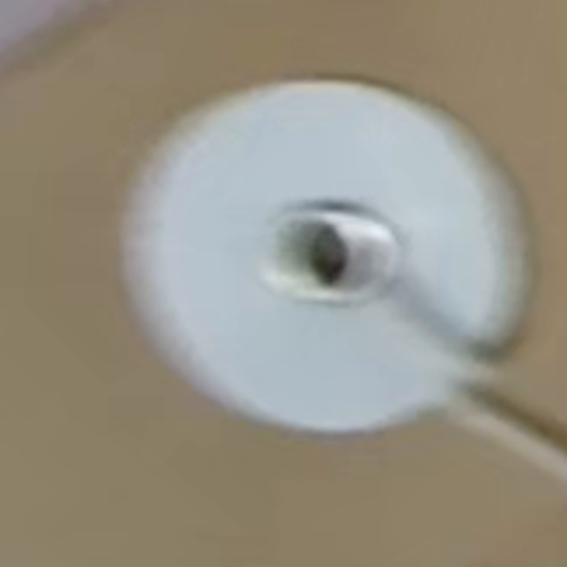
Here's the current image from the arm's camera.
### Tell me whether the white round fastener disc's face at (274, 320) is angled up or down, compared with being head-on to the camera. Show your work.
Normal (right, down, forward): x=-0.49, y=0.48, z=-0.73
Result: down

